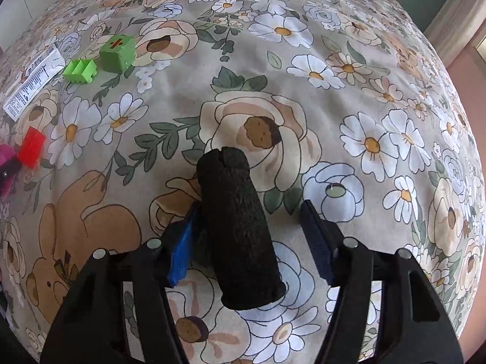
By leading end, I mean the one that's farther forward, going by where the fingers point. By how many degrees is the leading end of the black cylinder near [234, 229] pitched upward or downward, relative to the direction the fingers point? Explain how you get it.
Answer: Ends: upper [216, 149]; lower [257, 307]
Axis, lower to upper (right, down, forward): x=-0.24, y=-0.92, z=0.31
Fingers: x=0.04, y=-0.38, z=0.93
Result: 50 degrees up
